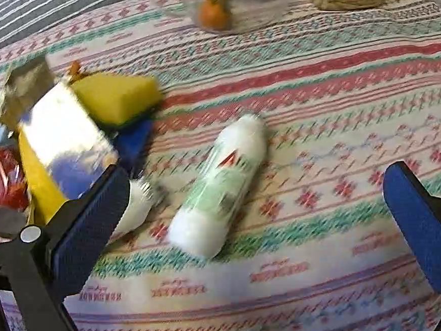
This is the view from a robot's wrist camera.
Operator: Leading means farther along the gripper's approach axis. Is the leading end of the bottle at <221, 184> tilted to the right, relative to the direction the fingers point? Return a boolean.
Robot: True
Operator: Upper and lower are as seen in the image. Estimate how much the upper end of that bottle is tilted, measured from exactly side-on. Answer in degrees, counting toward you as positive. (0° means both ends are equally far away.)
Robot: -18
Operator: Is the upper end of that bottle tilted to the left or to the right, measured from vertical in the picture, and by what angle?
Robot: 27° right.
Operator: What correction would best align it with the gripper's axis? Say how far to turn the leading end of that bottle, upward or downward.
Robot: Turn it 35° down.
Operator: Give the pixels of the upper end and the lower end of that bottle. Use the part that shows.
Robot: <255, 115> and <187, 253>
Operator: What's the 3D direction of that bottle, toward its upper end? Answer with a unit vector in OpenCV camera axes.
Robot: (0.43, -0.84, 0.34)
